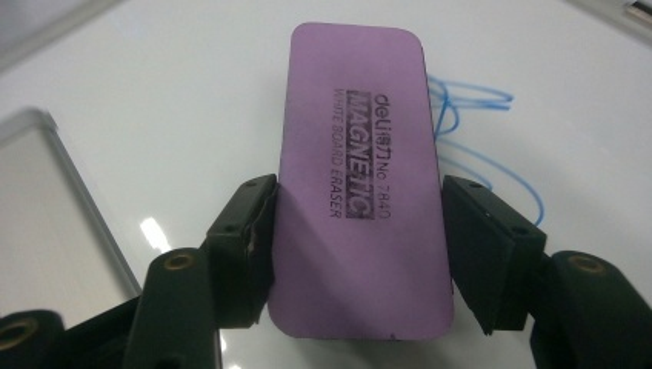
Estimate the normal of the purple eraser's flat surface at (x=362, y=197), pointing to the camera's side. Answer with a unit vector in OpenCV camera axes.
[0.02, -0.33, -0.94]
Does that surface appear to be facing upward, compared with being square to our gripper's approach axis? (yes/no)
Yes.
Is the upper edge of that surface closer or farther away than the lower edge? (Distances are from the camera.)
Farther away.
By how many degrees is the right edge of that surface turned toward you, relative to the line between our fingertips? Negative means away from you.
-1
